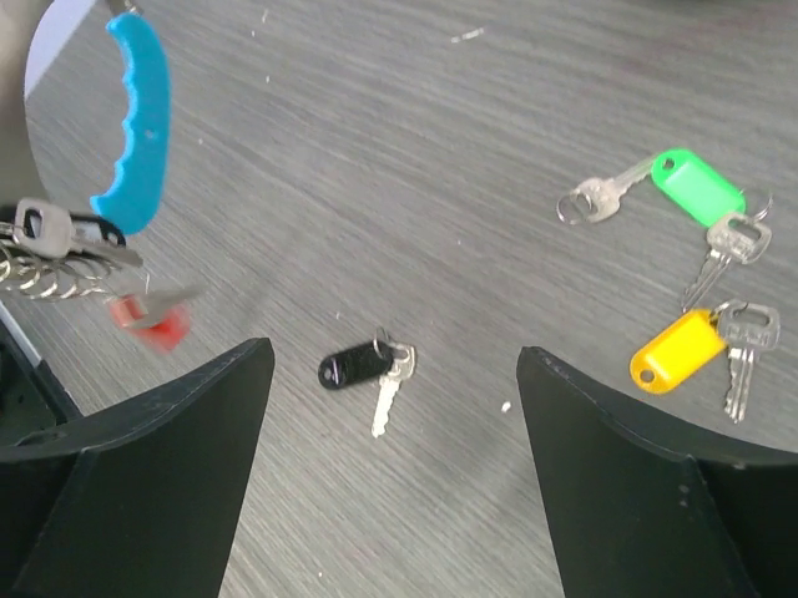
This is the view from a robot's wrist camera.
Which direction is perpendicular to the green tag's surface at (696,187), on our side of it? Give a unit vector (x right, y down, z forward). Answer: (-0.41, -0.12, -0.90)
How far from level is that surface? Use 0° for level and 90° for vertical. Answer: 9 degrees
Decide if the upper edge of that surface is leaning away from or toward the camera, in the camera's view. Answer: Away from the camera
